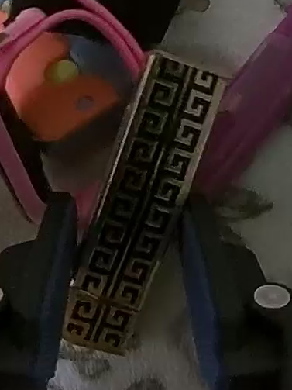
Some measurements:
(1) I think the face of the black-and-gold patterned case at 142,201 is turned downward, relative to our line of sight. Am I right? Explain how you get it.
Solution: Normal (right, down, forward): (0.09, 0.29, -0.95)
Result: yes
